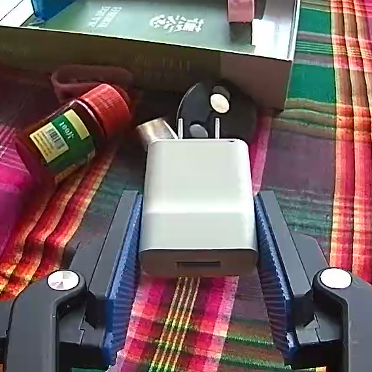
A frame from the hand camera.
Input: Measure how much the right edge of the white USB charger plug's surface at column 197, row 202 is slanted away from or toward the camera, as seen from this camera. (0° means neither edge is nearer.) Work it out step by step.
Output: Normal (right, down, forward): x=-0.03, y=-0.53, z=-0.85
Result: Toward by 1 degree
